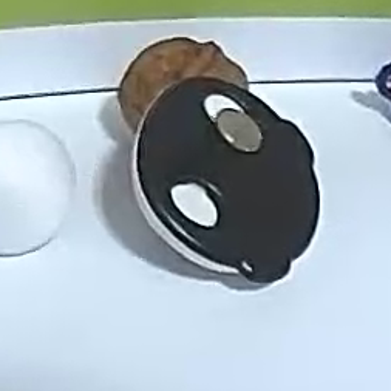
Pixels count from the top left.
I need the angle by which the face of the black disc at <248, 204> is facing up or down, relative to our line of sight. 28 degrees up
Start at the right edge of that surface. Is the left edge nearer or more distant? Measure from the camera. nearer
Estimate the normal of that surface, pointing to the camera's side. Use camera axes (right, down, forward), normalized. x=0.44, y=-0.41, z=-0.80
